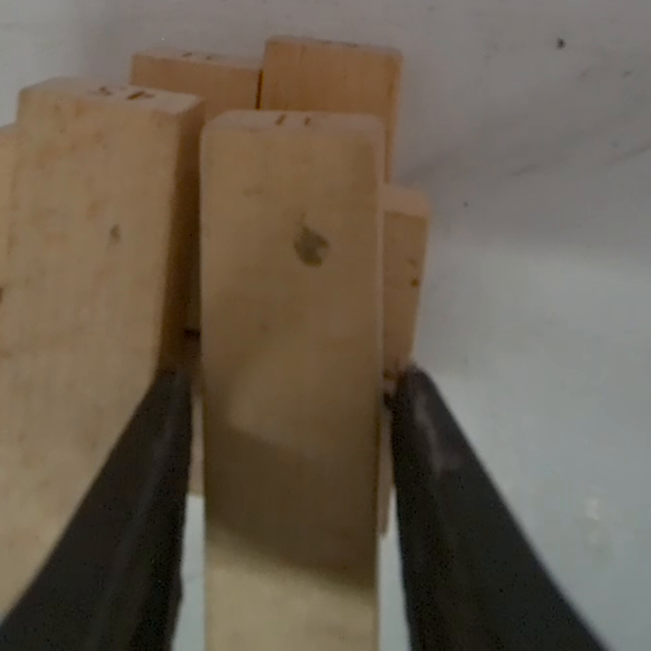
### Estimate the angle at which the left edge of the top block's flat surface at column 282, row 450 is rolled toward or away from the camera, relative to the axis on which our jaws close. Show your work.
Normal (right, down, forward): (-0.11, 0.45, -0.88)
Line between the fingertips: (1.00, -0.02, 0.06)
Result: away by 10 degrees

